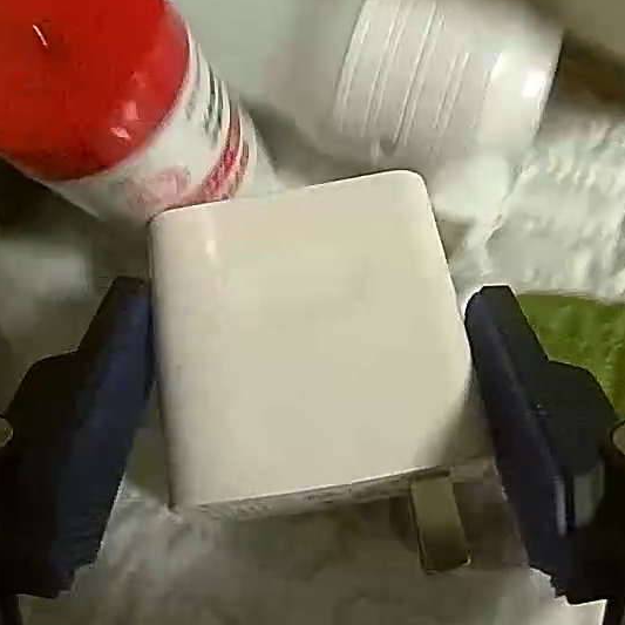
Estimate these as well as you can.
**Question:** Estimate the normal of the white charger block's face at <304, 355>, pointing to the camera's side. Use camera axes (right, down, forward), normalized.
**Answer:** [-0.07, -0.30, -0.95]

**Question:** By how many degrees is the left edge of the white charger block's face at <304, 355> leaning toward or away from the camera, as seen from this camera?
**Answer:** away from the camera by 5 degrees

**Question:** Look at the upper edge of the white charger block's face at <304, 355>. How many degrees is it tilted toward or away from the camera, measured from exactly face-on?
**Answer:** away from the camera by 14 degrees

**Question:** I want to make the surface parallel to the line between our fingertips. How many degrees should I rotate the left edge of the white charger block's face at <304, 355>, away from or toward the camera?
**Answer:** turn it toward the camera by 4 degrees

